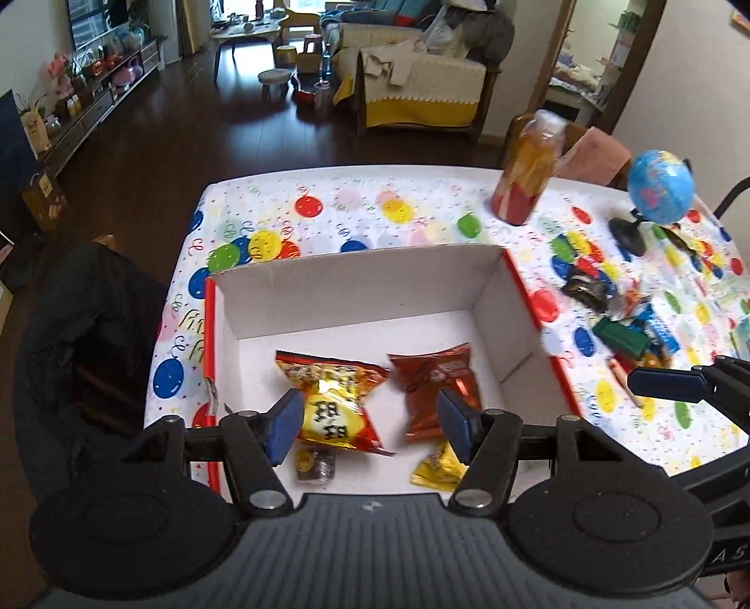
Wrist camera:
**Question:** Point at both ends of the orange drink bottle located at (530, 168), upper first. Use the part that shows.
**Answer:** (553, 113) and (505, 222)

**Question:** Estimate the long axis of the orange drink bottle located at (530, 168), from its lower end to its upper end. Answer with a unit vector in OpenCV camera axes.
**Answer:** [0.17, -0.65, -0.74]

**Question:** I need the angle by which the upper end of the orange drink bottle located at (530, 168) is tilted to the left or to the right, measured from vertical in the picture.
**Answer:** 24 deg right.

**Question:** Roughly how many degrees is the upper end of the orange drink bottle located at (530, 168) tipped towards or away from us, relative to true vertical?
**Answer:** 7 deg away.

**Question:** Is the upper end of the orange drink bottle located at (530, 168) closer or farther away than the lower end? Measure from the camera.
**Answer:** Closer.

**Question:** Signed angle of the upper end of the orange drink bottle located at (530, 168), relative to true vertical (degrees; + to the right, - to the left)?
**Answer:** 0

